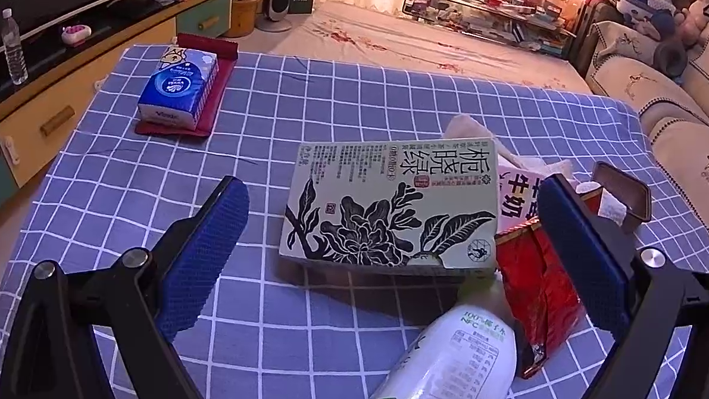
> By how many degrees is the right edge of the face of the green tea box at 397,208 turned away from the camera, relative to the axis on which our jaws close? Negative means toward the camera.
-13
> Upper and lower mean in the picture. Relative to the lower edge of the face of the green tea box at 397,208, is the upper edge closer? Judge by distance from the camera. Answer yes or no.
No.
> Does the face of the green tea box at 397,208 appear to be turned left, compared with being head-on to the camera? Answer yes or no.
Yes.
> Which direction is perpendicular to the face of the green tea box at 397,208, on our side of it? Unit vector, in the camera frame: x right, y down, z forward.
(-0.29, -0.27, -0.92)
